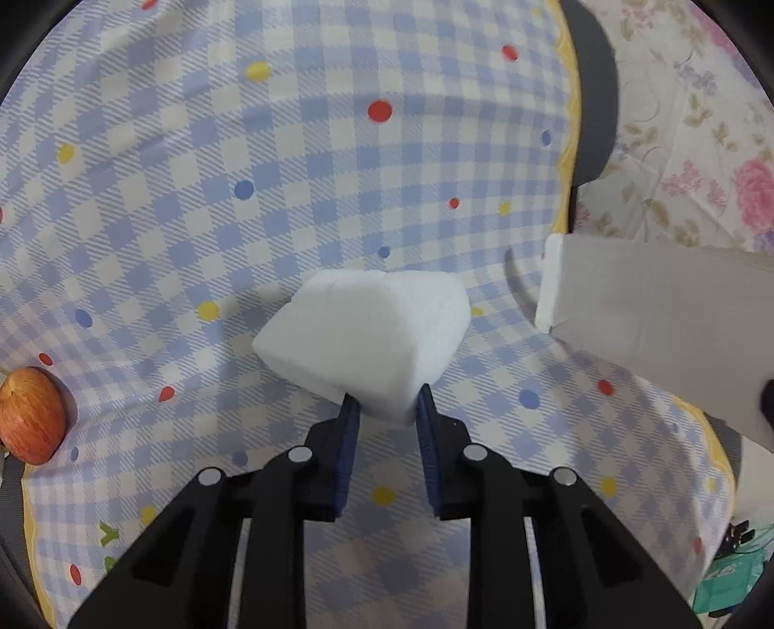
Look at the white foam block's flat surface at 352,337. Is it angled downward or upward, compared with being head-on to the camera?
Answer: Up.
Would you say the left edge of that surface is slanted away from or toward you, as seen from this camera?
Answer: Away.
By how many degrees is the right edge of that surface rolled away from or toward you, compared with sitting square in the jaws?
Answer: 20 degrees toward.
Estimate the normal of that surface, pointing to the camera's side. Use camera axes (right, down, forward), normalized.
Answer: [-0.32, -0.67, -0.67]
